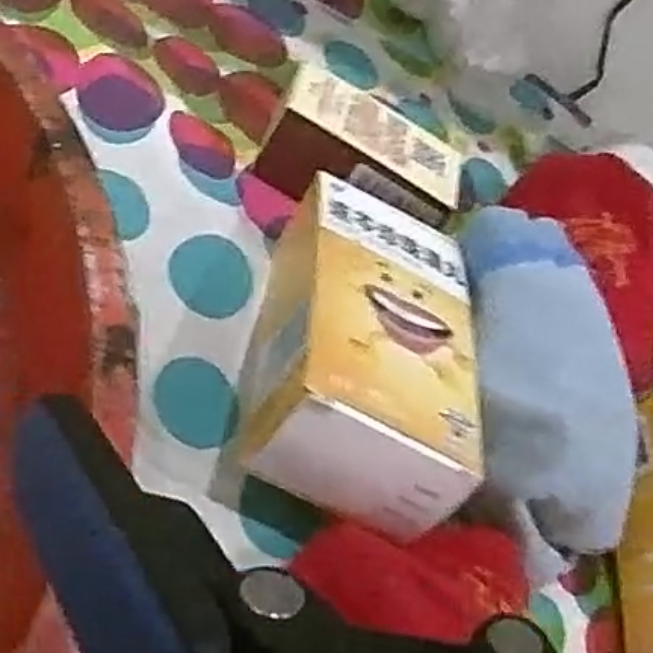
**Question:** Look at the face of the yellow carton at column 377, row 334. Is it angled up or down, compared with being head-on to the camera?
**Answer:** up

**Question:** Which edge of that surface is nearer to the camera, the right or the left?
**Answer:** left

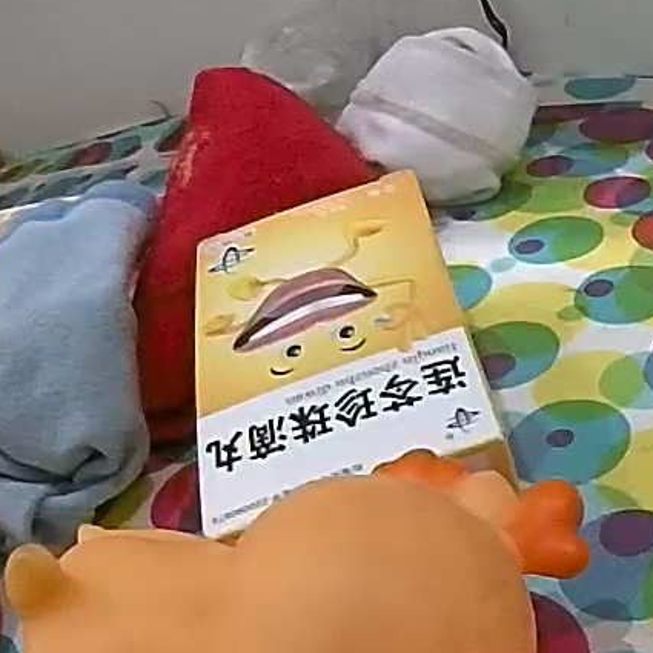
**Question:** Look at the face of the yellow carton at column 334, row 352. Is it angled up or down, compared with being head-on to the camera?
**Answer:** up

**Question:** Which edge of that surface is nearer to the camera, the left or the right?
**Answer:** right

